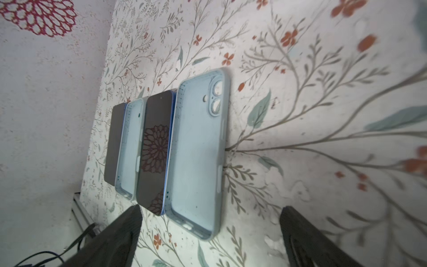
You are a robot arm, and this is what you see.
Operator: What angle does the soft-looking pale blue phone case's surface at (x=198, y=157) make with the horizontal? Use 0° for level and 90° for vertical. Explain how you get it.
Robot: Normal (right, down, forward): x=-0.64, y=-0.13, z=-0.76
Up: x=-0.62, y=-0.14, z=-0.78
Result: 2 deg.
